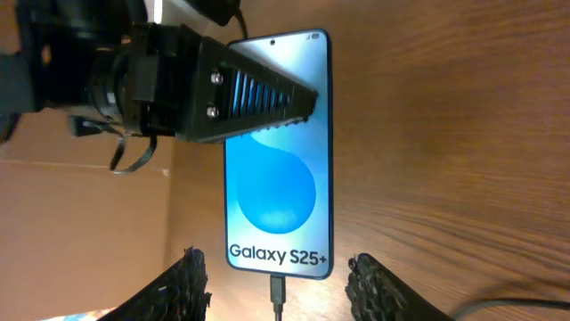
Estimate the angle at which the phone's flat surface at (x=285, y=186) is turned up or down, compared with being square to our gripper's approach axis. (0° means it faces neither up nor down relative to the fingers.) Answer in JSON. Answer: {"direction": "up", "degrees": 24}
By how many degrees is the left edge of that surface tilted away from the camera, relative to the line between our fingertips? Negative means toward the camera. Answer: 16
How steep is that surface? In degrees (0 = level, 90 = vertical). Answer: 38°.
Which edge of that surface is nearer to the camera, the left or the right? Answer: The right edge.
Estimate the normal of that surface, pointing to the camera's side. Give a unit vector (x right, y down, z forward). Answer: (-0.28, 0.02, -0.96)
